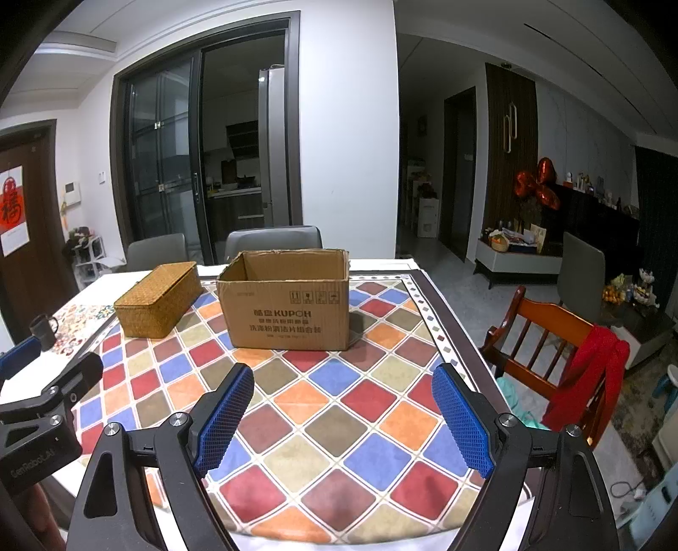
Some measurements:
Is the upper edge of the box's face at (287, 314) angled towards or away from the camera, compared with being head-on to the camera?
Towards.
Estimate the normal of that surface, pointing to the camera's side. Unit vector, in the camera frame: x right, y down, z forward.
x=-0.03, y=0.44, z=-0.90
